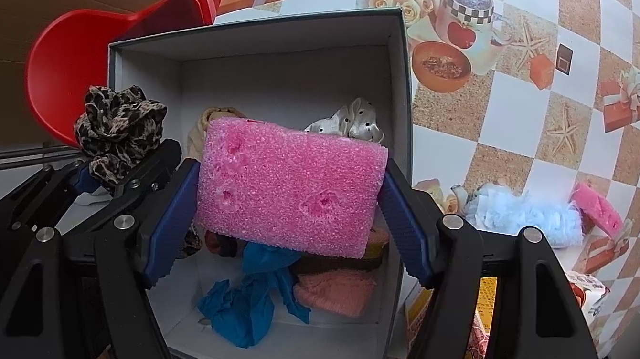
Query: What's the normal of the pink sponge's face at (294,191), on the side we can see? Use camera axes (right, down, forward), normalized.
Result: (0.05, 0.24, -0.97)
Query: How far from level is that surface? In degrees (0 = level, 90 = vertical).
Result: 13 deg
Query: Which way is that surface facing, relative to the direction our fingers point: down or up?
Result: up
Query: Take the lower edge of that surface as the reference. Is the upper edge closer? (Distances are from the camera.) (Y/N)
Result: Y
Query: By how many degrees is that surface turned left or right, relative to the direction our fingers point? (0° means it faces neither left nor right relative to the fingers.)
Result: left by 3 deg
